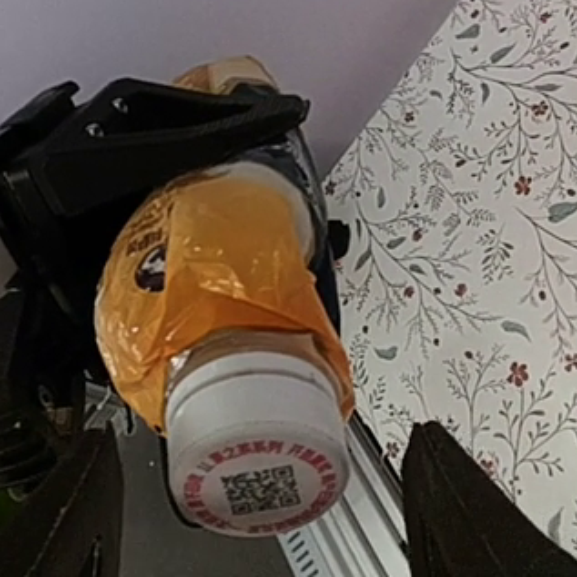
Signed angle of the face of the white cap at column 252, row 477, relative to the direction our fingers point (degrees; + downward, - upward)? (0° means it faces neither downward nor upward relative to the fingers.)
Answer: -8
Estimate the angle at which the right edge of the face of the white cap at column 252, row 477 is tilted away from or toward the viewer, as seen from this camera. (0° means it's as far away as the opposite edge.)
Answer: away from the viewer by 3°
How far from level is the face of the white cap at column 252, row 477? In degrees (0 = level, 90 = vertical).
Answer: 73°
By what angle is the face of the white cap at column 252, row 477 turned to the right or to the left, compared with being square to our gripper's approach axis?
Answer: to the right by 2°
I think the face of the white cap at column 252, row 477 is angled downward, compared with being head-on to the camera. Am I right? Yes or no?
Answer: yes
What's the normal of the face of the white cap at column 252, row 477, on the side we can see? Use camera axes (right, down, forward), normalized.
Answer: x=0.09, y=0.52, z=-0.85
